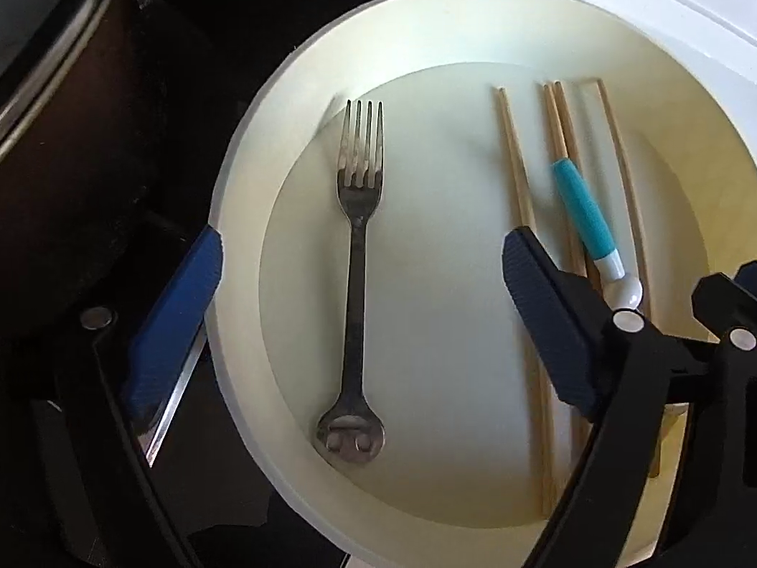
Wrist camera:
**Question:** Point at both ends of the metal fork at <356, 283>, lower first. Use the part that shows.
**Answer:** <350, 463> and <362, 101>

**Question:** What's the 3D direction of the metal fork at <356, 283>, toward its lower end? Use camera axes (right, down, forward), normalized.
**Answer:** x=-0.01, y=0.98, z=-0.20

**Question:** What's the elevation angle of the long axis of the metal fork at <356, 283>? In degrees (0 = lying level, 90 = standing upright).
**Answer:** 0°

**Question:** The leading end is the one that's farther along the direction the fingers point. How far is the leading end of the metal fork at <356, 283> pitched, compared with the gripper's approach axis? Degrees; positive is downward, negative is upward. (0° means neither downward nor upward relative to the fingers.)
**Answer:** -41

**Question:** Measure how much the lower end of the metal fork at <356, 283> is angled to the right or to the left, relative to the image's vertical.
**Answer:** left by 2°

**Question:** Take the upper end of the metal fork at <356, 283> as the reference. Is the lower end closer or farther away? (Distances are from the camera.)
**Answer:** closer

